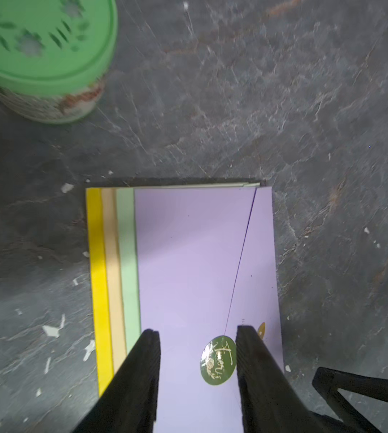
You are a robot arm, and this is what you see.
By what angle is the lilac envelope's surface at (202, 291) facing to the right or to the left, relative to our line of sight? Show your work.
Normal (right, down, forward): x=0.39, y=-0.02, z=-0.92
Result: Right by 26 degrees.
